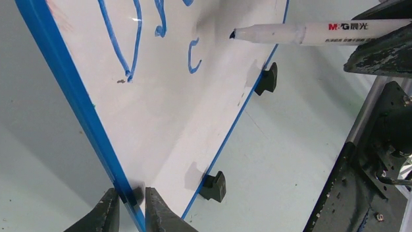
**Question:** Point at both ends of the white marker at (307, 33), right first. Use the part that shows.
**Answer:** (408, 30) and (230, 35)

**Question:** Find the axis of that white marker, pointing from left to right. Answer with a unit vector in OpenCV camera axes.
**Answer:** [1.00, 0.05, 0.02]

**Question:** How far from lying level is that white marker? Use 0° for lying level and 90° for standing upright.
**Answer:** 33 degrees.

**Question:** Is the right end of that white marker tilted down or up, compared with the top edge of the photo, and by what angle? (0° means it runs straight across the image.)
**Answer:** 1 degree up.

